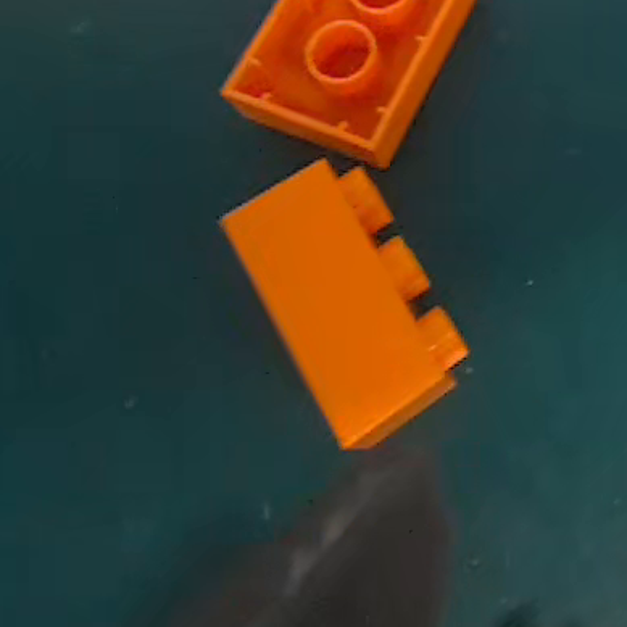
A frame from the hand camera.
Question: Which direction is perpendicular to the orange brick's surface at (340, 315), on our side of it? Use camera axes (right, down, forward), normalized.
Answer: (-0.17, -0.11, -0.98)

